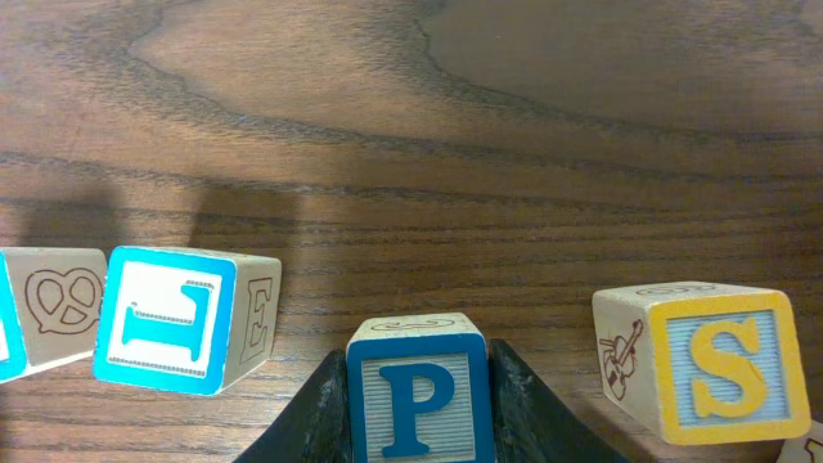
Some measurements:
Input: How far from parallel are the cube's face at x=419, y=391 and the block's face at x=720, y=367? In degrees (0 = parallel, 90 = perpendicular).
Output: 5°.
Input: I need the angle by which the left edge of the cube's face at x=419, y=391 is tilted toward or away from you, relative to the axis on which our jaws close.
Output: Away by 1°.
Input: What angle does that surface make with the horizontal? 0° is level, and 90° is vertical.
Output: 4°.
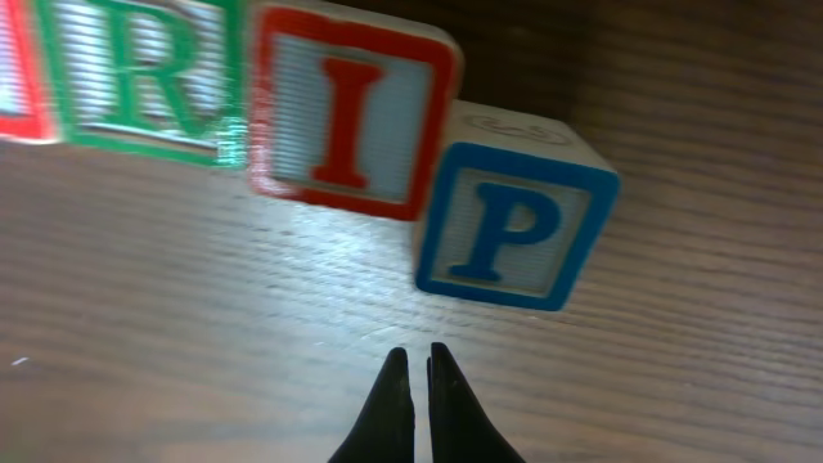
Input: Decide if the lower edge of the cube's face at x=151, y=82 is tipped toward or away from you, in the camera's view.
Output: Away.
